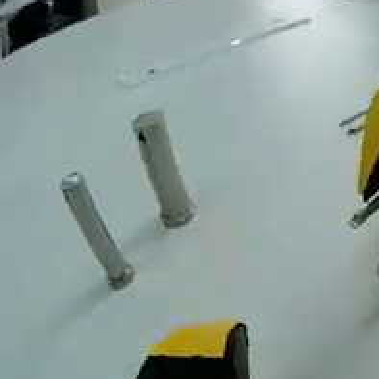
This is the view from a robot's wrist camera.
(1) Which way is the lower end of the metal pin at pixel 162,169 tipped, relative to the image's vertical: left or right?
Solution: Right.
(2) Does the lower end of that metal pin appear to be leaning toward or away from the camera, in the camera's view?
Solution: Away from the camera.
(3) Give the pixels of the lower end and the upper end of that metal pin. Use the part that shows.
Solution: 182,225 and 145,112
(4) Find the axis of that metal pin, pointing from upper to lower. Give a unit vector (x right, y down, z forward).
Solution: (0.28, 0.79, 0.55)
